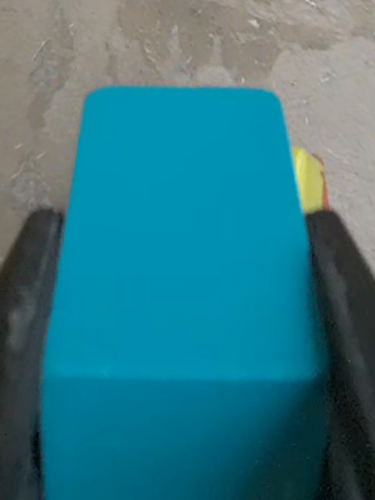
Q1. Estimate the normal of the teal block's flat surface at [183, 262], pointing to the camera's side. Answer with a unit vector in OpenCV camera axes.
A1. [0.03, -0.64, -0.77]

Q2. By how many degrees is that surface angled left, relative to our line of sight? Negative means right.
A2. -2

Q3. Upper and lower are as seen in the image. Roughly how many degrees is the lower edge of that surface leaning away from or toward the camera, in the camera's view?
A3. Toward by 39 degrees

